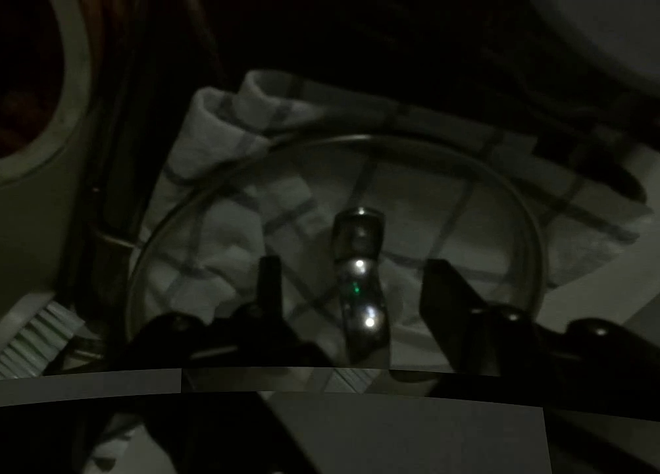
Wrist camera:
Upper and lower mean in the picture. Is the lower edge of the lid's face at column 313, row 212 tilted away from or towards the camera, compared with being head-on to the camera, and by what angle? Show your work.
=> Normal (right, down, forward): [0.20, 0.57, -0.80]
Result: 32 degrees away from the camera
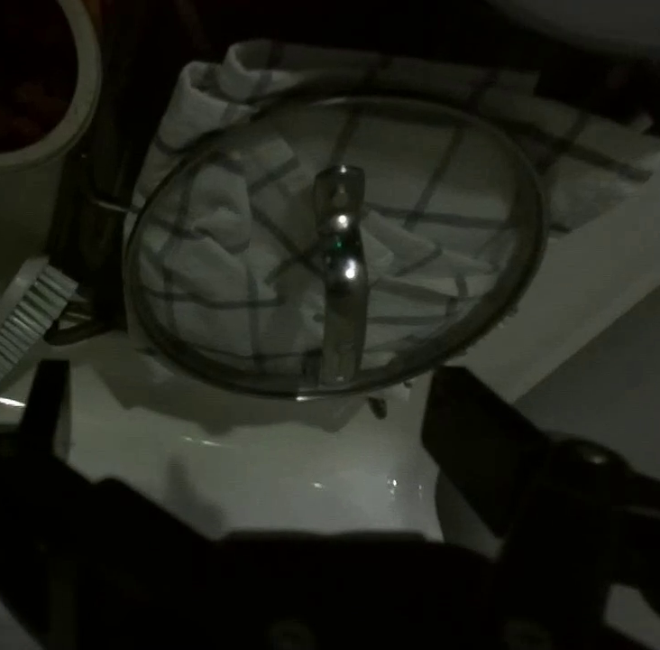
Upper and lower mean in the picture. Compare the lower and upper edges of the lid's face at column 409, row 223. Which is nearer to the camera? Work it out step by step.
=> Normal (right, down, forward): [0.21, 0.71, -0.67]
Result: The upper edge
